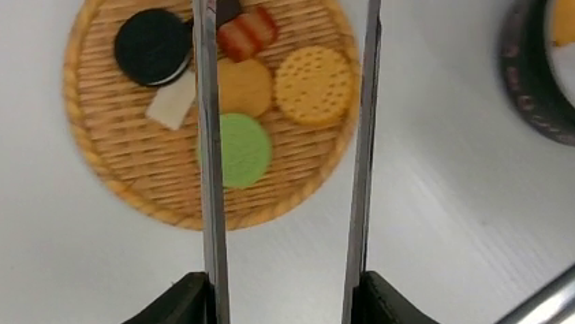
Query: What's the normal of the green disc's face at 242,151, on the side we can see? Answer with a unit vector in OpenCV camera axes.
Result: (-0.03, -0.03, -1.00)
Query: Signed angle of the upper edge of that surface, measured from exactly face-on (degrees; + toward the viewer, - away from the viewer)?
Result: -3
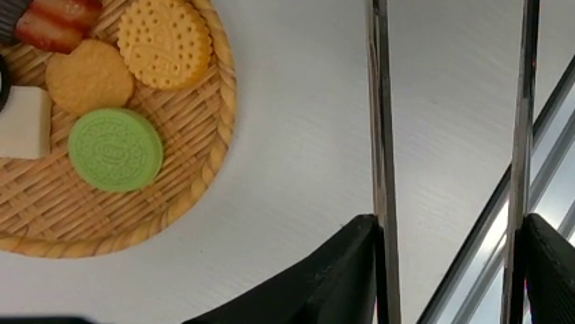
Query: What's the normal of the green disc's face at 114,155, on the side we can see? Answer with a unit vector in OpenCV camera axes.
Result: (-0.21, 0.21, -0.95)
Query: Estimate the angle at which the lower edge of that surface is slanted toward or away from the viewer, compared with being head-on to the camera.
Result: 13° away
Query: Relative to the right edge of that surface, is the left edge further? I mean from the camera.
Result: yep
